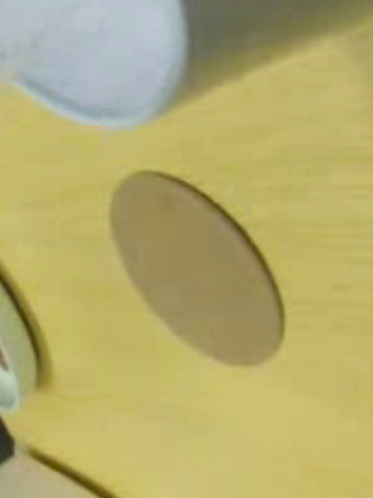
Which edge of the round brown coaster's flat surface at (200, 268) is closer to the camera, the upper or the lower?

Upper

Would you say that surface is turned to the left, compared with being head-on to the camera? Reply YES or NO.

YES

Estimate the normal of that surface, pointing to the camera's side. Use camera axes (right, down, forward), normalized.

[-0.70, 0.48, -0.53]

